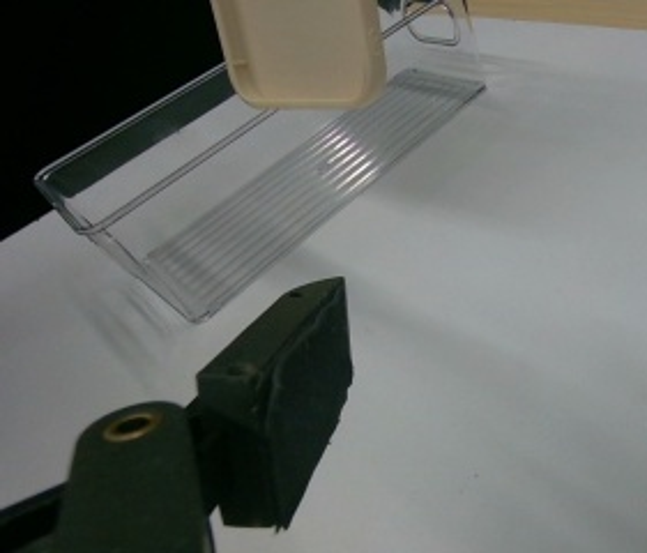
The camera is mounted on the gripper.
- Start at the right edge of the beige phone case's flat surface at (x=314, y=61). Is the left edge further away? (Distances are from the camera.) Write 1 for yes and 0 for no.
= 1
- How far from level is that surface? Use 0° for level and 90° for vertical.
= 61 degrees
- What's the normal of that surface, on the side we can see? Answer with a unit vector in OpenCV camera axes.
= [-0.63, 0.34, -0.70]
